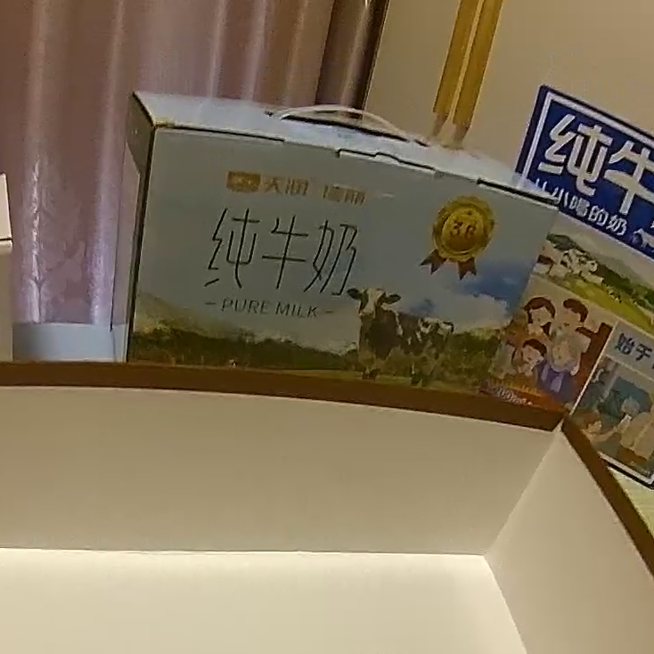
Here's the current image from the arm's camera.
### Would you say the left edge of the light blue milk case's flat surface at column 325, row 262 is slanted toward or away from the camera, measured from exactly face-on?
Toward the camera.

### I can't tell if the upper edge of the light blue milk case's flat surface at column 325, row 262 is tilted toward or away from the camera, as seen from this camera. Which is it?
Toward the camera.

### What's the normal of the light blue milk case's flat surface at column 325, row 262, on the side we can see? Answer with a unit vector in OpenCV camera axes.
x=0.33, y=0.50, z=-0.80

